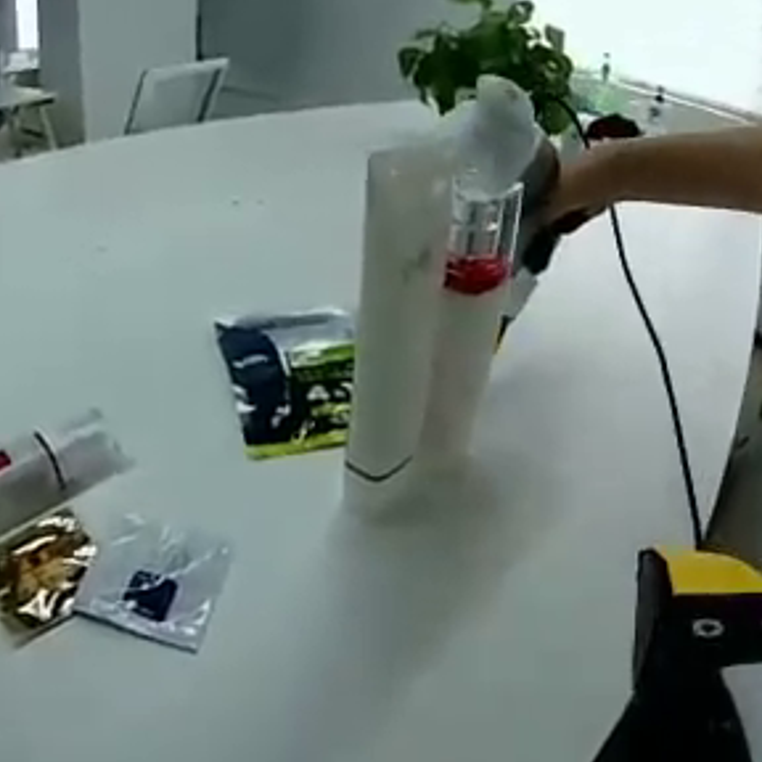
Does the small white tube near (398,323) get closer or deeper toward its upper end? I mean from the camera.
Closer.

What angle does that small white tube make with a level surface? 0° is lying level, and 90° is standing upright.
87 deg.

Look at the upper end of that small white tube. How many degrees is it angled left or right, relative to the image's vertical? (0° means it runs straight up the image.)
Right by 7 deg.

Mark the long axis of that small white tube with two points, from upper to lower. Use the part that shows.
(418,136) and (370,508)

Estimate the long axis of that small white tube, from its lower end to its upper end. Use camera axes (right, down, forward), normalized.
x=0.11, y=-0.83, z=-0.54

